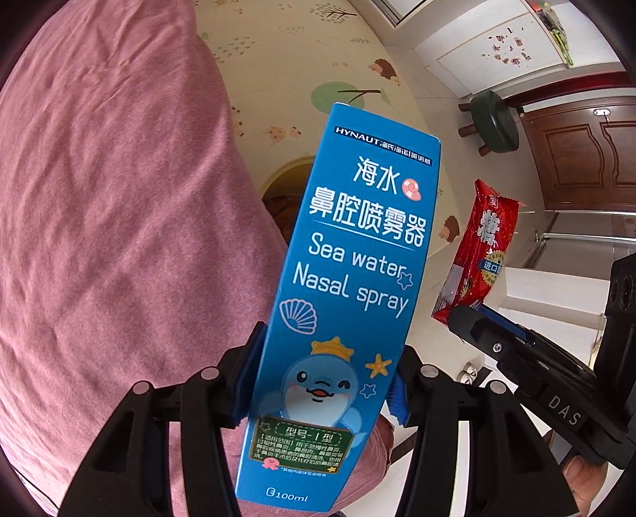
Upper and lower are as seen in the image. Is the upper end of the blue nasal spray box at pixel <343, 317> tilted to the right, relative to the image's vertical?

yes

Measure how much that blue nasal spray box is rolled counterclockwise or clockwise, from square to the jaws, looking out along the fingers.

CW by 15°

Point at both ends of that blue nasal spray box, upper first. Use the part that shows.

<390, 112> and <278, 512>

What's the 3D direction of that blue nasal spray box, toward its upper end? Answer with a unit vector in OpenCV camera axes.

[0.26, -0.96, 0.07]

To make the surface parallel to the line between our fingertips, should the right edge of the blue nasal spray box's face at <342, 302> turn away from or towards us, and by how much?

turn it towards us by 3°

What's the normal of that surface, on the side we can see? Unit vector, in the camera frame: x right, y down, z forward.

[0.06, -0.05, -1.00]

